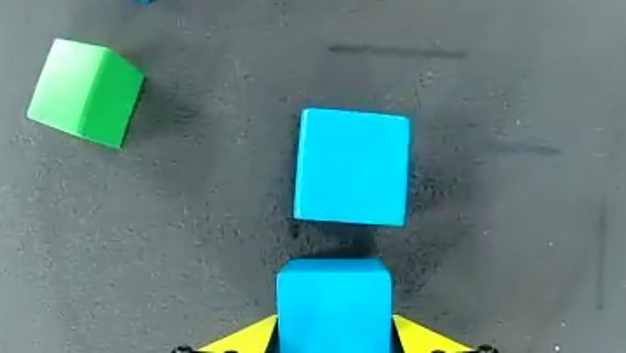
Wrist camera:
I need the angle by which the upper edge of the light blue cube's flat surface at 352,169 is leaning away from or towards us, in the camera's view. 5° away from us.
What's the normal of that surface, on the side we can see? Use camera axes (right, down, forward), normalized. (-0.03, -0.07, -1.00)
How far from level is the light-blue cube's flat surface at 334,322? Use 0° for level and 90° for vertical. 1°.
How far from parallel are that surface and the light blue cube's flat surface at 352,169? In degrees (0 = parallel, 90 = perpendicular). 1°.
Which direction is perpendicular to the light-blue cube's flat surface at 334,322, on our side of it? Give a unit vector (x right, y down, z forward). (-0.04, -0.08, -1.00)
